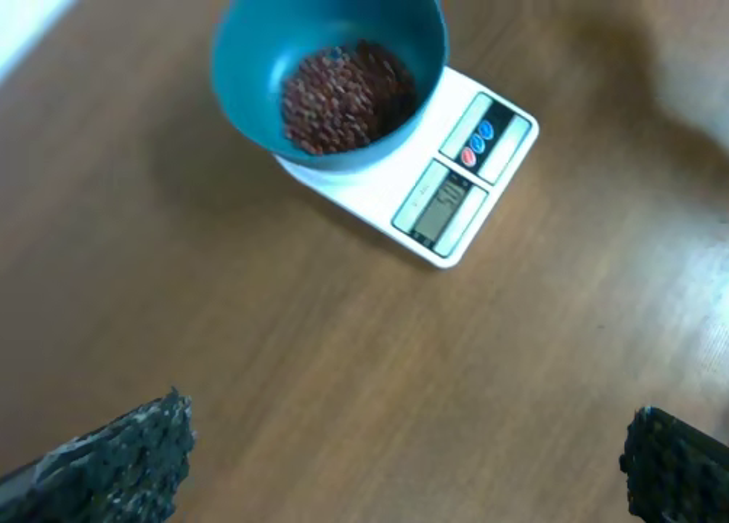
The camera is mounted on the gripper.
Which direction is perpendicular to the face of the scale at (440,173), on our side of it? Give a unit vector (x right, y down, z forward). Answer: x=-0.08, y=-0.17, z=-0.98
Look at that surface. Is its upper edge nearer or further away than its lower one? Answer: Further away.
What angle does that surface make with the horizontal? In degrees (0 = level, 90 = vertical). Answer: 6°.
